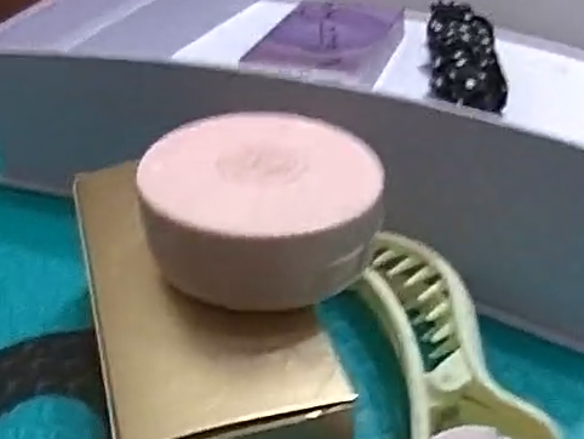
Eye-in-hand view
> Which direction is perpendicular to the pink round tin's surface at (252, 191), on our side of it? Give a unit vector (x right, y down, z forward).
[0.01, -0.80, -0.60]
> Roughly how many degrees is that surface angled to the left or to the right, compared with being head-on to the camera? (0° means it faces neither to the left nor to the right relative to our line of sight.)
Left by 3 degrees.
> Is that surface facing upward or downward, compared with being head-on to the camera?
Up.
